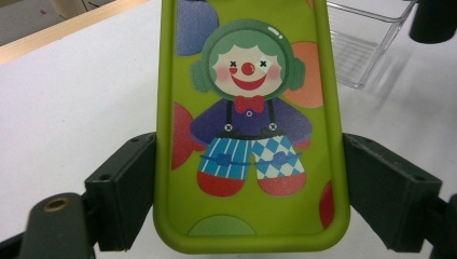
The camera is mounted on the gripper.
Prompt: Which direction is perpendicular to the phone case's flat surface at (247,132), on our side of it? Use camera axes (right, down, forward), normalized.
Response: [0.02, -0.16, -0.99]

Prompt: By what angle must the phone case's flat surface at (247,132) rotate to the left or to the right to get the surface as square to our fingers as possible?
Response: Turn it to the left by 2 degrees

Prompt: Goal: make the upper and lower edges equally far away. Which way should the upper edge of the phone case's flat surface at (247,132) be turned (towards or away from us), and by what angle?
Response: Turn it towards us by 8 degrees

